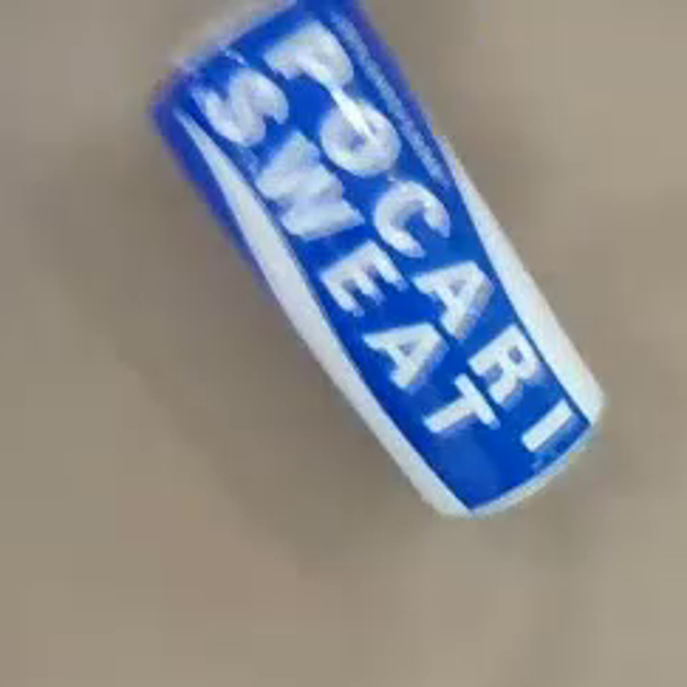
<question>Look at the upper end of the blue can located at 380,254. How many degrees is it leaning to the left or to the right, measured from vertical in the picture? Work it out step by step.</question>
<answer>Ends: upper 236,17; lower 530,492
Result: Left by 32°.</answer>
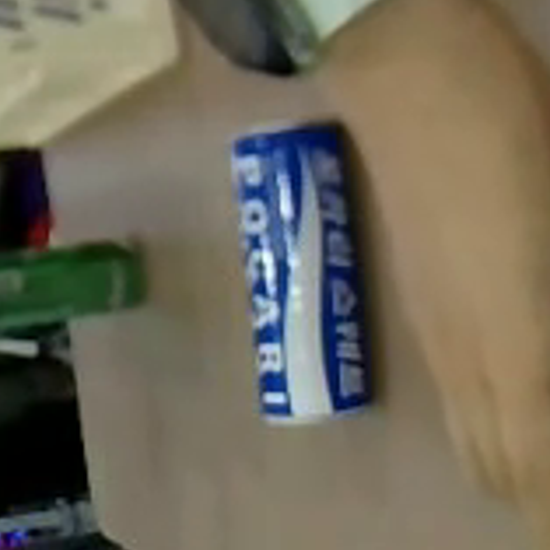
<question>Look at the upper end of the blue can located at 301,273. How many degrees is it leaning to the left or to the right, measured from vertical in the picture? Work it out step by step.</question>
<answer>Ends: upper 278,128; lower 319,419
Result: Left by 8°.</answer>
